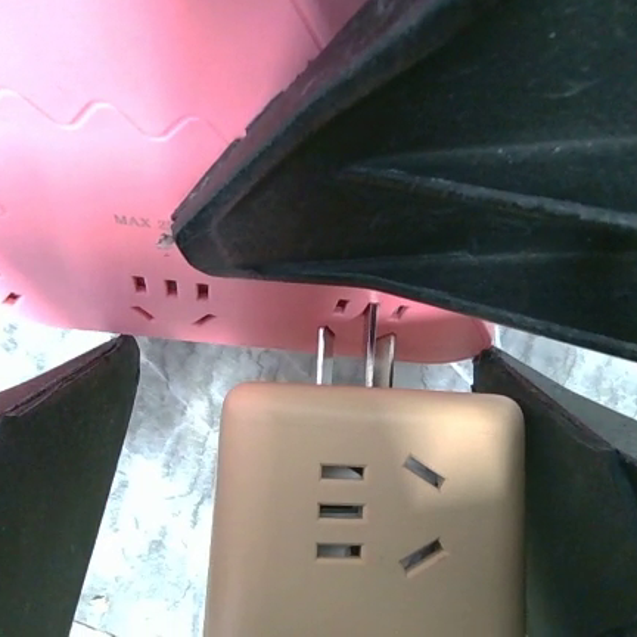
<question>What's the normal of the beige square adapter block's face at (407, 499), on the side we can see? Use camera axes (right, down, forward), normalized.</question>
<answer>x=0.01, y=-0.12, z=-0.99</answer>
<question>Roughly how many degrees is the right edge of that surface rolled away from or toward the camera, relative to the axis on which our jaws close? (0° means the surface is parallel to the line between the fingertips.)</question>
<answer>2° away</answer>
